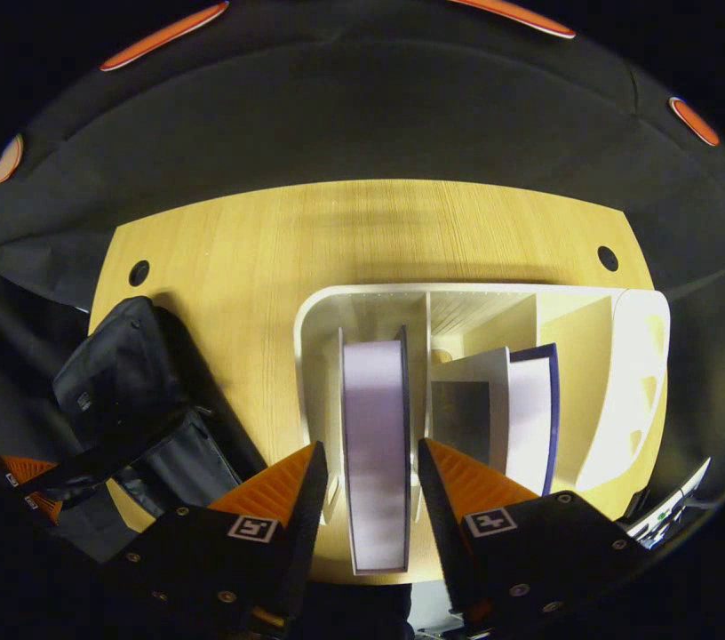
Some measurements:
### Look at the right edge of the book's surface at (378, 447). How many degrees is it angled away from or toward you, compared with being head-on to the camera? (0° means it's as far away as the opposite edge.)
0 degrees

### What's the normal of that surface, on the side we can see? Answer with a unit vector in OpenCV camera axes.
[-0.05, -0.20, -0.98]

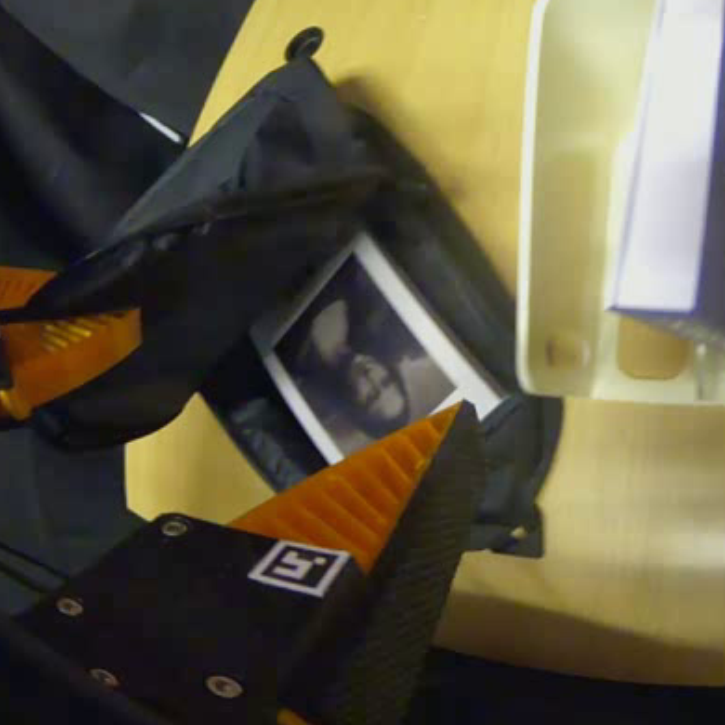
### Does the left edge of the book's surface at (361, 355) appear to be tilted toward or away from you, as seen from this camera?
Away from me

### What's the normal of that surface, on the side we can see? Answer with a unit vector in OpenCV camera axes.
[-0.59, 0.05, -0.81]

